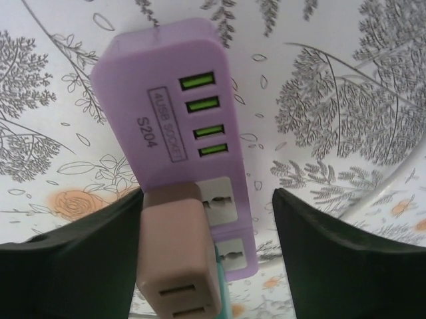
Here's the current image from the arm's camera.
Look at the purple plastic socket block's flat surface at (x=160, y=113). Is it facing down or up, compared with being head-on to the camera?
down
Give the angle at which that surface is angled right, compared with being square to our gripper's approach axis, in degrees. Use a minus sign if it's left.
7
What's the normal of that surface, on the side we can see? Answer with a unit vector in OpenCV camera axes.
(0.12, 0.59, -0.80)
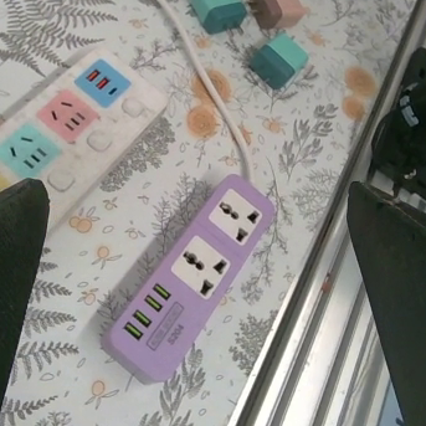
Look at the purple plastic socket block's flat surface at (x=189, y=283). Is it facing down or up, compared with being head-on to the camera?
up
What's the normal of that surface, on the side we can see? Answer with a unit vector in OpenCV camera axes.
(0.35, -0.32, -0.88)
